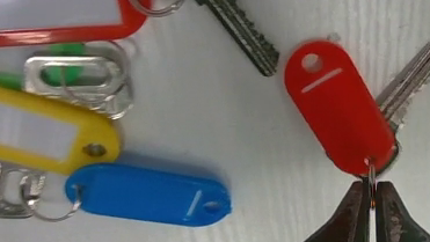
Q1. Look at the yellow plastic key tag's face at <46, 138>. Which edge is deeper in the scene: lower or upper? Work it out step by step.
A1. Normal (right, down, forward): (0.02, 0.55, -0.84)
Result: The lower edge

